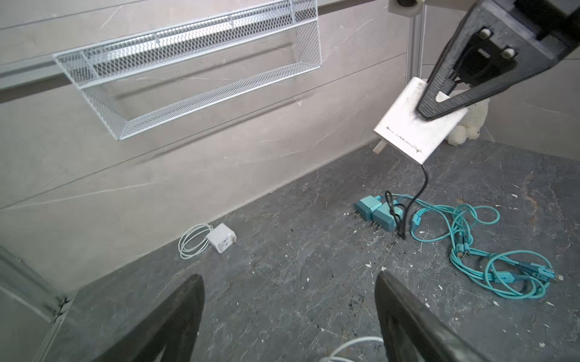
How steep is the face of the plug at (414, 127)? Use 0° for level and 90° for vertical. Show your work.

Normal (right, down, forward): [-0.31, 0.11, -0.94]
Up: [-0.24, -0.81, -0.54]
Result: 61°

